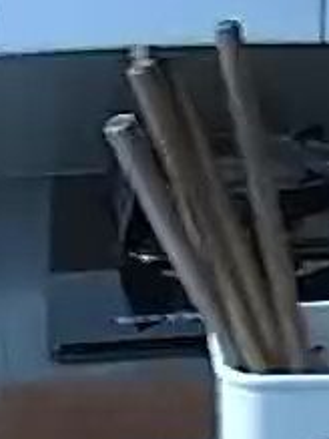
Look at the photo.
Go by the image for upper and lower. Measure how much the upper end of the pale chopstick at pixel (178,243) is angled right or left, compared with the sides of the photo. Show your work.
Ends: upper (112,115); lower (244,371)
Result: 27° left

